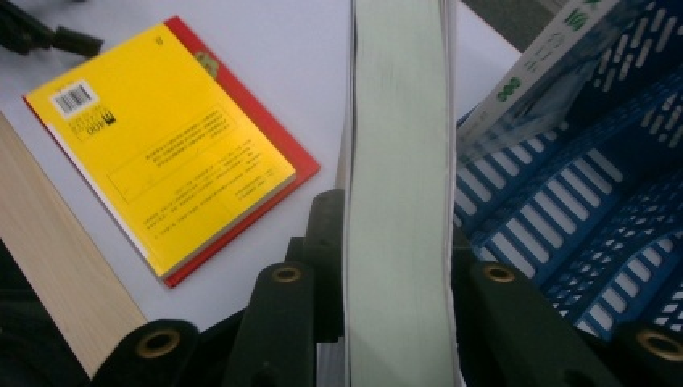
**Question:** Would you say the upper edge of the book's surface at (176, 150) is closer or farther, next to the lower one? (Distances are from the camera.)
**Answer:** farther

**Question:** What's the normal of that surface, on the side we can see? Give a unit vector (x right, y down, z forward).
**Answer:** [0.09, -0.32, -0.94]

